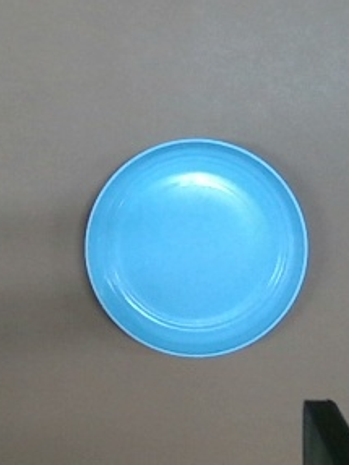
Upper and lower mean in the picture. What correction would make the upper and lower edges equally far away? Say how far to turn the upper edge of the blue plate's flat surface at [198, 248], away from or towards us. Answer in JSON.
{"turn": "away", "degrees": 9}
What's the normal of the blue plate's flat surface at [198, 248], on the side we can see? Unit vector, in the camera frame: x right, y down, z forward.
x=-0.01, y=0.13, z=-0.99
